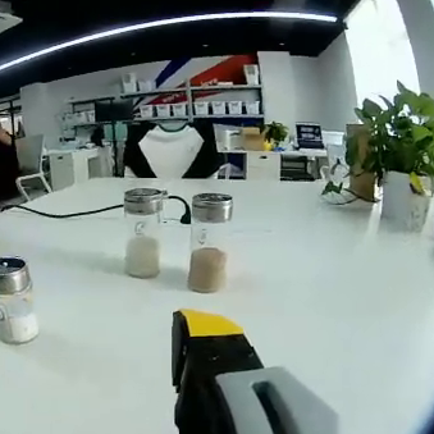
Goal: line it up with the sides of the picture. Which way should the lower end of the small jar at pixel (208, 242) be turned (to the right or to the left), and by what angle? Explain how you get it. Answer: Ends: lower (204, 292); upper (209, 193)
Result: Turn it right by 3 deg
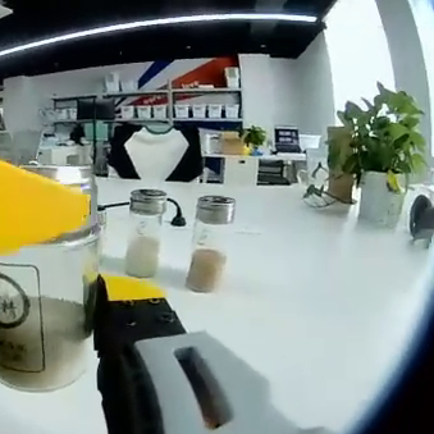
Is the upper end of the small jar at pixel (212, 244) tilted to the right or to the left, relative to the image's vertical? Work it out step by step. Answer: Ends: upper (217, 196); lower (203, 292)
Result: Right
